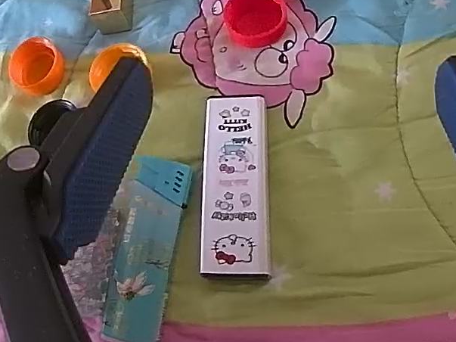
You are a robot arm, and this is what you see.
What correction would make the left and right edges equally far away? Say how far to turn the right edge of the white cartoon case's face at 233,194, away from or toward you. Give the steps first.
Normal (right, down, forward): x=-0.20, y=-0.32, z=-0.92
Result: turn it away from me by 12°
